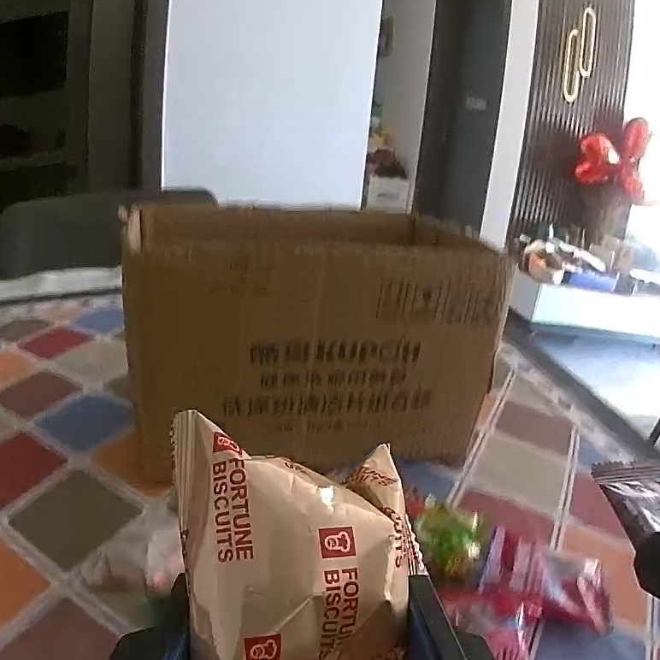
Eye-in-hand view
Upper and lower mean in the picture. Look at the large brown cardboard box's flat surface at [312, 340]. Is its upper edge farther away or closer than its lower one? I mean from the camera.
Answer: Closer
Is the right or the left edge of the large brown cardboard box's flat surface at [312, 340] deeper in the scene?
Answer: Right
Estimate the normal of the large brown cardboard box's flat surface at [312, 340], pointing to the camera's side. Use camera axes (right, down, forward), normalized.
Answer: [0.27, 0.40, -0.88]
